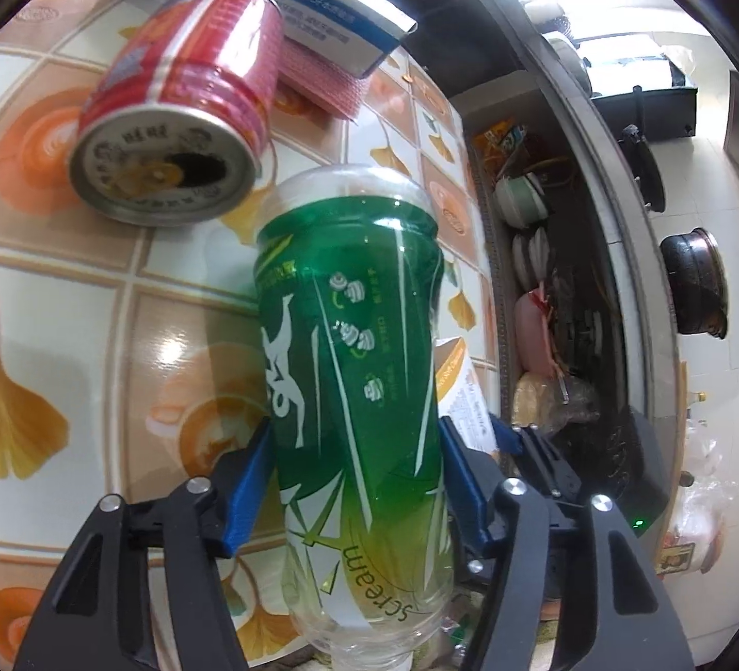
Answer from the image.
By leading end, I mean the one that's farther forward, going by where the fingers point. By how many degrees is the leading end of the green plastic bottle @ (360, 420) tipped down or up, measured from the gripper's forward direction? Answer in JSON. {"direction": "up", "degrees": 71}
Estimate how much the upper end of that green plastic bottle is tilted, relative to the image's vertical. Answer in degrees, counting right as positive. -5
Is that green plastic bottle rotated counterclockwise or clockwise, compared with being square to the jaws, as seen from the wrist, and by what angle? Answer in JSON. {"direction": "counterclockwise", "degrees": 6}
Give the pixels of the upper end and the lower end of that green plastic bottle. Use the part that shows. (337, 165) and (381, 669)
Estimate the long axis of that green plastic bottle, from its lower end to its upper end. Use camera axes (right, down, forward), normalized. (-0.09, -0.99, 0.10)
